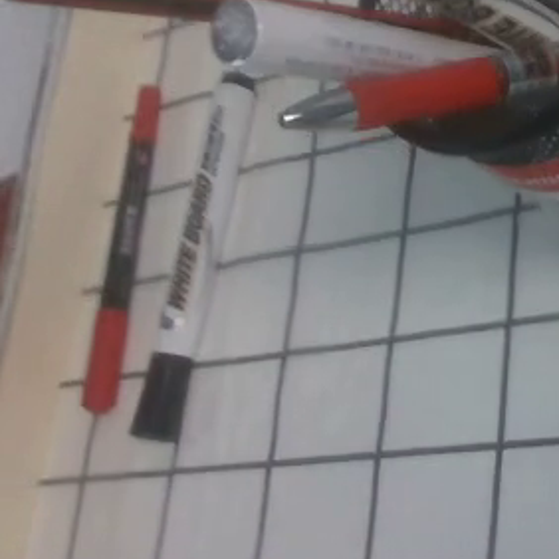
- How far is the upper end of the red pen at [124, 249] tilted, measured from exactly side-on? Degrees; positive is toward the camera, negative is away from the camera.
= -23
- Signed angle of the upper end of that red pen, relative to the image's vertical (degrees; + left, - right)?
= -9
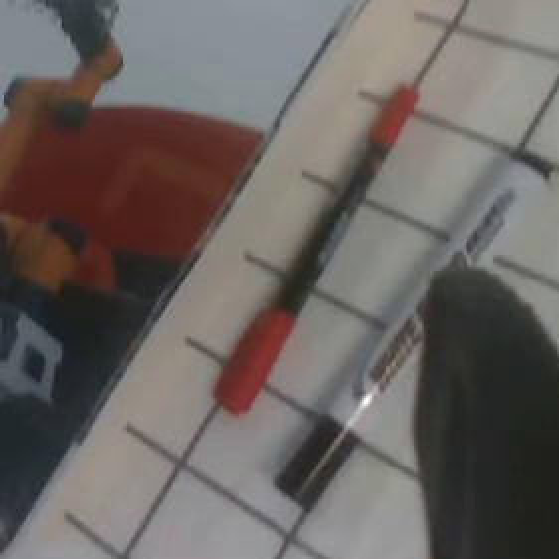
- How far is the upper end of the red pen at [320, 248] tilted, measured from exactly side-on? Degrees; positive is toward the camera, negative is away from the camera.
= -12
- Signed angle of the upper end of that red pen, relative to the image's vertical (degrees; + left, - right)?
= -30
